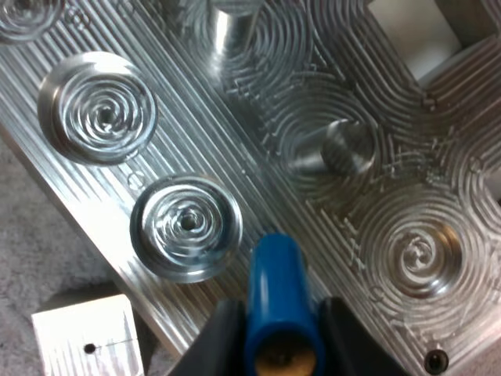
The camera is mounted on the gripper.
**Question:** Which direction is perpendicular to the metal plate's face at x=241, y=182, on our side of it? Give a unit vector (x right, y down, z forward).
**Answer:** [0.10, 0.02, -0.99]

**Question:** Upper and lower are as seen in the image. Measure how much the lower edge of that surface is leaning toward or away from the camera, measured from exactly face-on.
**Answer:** 1 degree away from the camera.

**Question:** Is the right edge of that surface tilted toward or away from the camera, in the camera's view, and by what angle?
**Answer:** 5 degrees away from the camera.

